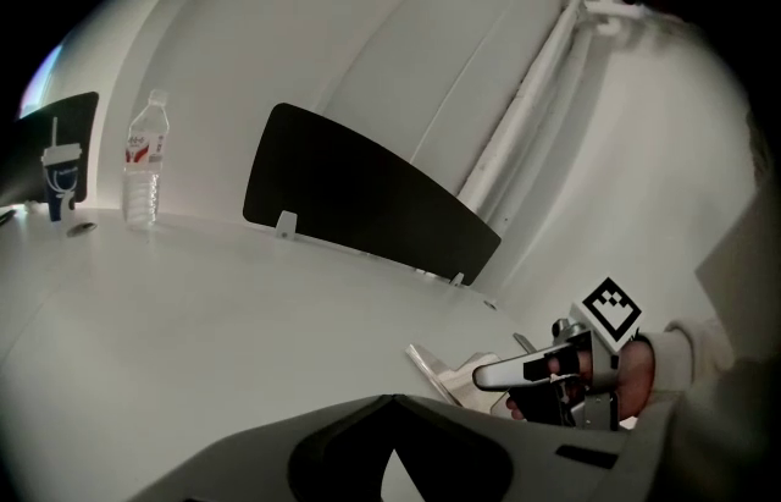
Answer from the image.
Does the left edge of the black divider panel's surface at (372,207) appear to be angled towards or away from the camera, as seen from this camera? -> Towards.
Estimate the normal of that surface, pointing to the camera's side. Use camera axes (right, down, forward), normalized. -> x=0.40, y=0.39, z=-0.83
